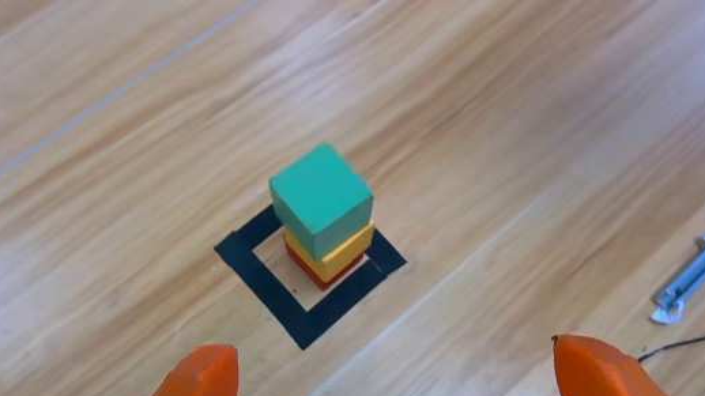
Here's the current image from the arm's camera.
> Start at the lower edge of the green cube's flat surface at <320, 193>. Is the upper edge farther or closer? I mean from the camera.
farther
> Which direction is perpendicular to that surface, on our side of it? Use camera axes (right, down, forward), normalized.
(0.07, -0.45, -0.89)
